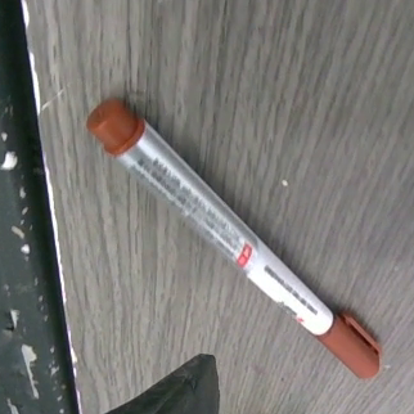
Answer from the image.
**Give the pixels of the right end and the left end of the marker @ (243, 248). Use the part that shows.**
(376, 372) and (95, 109)

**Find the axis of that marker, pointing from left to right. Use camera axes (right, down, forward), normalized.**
(0.59, 0.57, 0.57)

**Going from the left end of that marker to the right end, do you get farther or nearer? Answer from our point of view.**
farther

